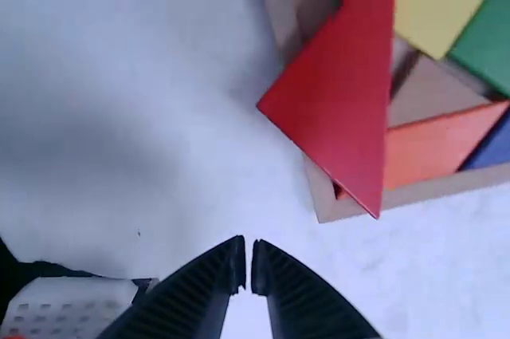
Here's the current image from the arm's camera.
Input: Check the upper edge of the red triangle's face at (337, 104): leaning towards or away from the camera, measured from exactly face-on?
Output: towards the camera
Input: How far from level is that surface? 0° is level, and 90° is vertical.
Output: 2 degrees
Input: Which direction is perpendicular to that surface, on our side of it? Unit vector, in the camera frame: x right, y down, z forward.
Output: x=-0.04, y=0.32, z=-0.95
